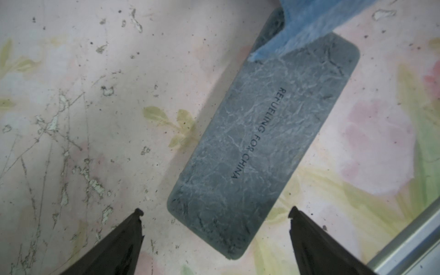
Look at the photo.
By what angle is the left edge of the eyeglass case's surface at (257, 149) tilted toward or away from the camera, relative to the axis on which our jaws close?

7° away

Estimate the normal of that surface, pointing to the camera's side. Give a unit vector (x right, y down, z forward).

(-0.11, 0.02, -0.99)

